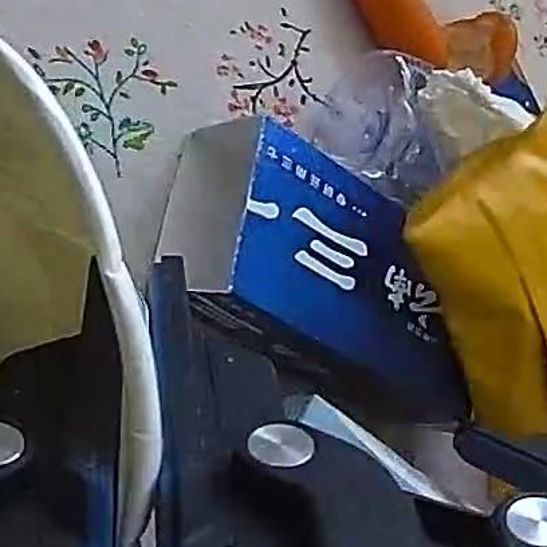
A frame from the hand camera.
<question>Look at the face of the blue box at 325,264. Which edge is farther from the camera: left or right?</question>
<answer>Right.</answer>
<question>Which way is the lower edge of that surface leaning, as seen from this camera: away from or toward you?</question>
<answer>Toward.</answer>
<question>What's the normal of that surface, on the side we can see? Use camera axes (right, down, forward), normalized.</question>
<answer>(0.62, -0.19, -0.76)</answer>
